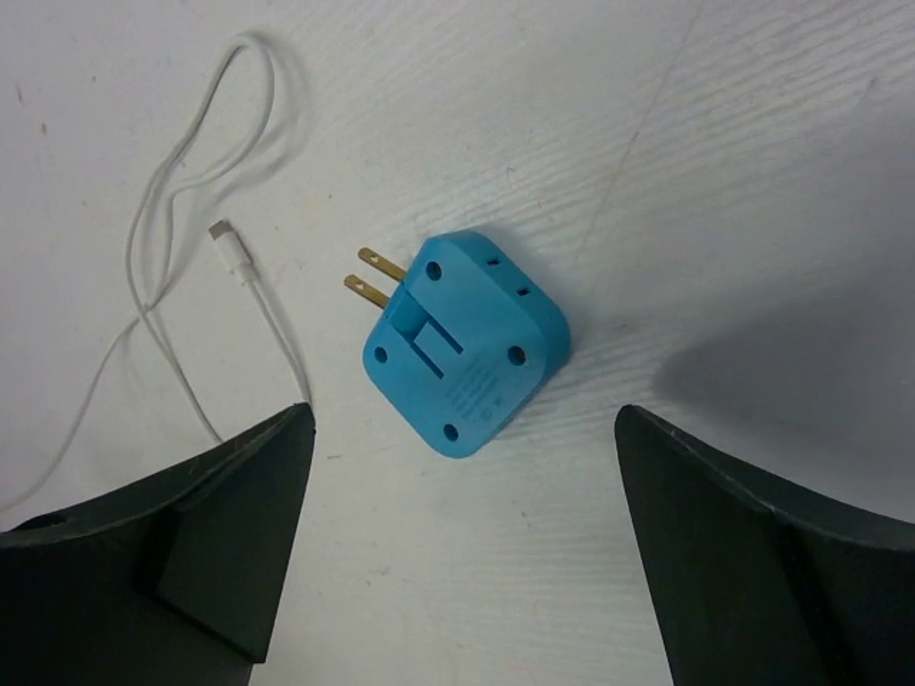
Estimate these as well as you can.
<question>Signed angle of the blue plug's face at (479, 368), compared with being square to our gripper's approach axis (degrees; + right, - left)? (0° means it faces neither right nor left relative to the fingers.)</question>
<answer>-38</answer>
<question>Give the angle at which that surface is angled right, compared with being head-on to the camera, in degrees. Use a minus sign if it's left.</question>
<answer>-36</answer>
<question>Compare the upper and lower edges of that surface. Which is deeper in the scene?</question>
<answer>lower</answer>
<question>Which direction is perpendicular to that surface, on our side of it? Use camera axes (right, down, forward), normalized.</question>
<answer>x=-0.58, y=0.28, z=-0.76</answer>
